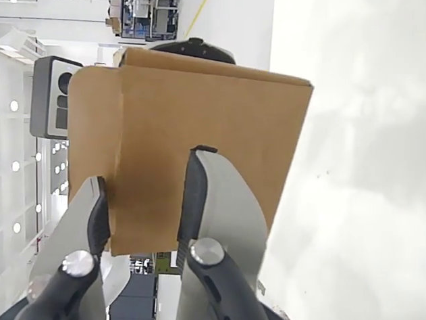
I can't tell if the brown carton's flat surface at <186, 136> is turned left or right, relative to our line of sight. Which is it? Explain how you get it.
Normal (right, down, forward): (0.41, 0.24, -0.88)
Result: Right.

